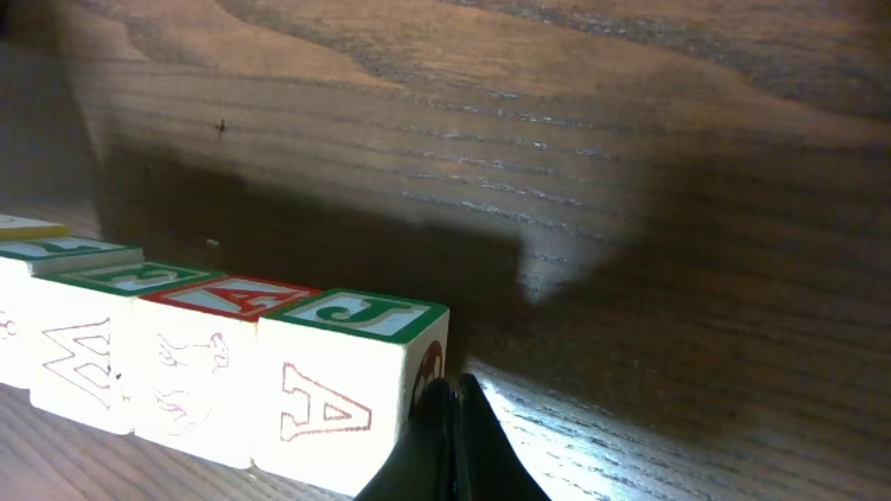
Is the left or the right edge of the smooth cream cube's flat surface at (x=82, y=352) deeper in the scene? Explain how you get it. Normal (right, down, forward): (-0.29, 0.07, -0.95)
Result: left
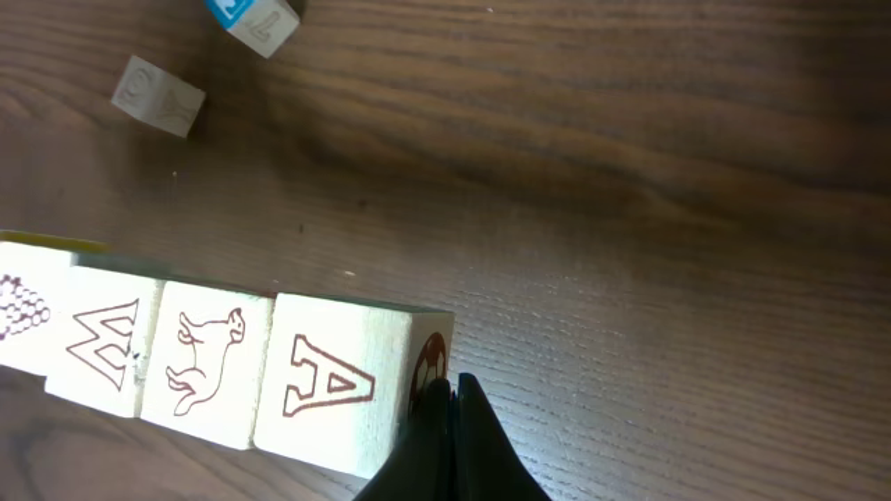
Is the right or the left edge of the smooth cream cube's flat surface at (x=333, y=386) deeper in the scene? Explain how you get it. Normal (right, down, forward): (-0.30, -0.11, -0.95)
Result: left
